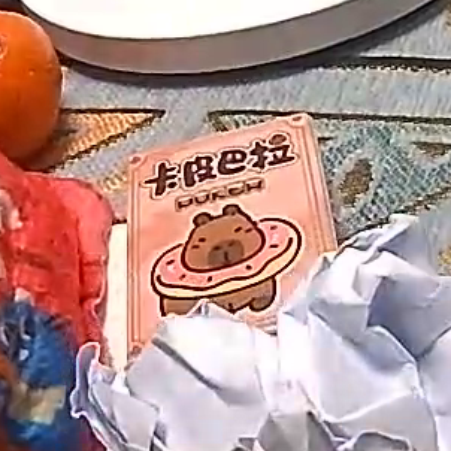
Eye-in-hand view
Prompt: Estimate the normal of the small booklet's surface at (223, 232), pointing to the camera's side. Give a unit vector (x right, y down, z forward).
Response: (-0.27, -0.66, -0.70)

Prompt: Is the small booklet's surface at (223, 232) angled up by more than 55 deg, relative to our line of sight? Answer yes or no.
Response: no

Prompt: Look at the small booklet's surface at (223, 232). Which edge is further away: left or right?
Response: left

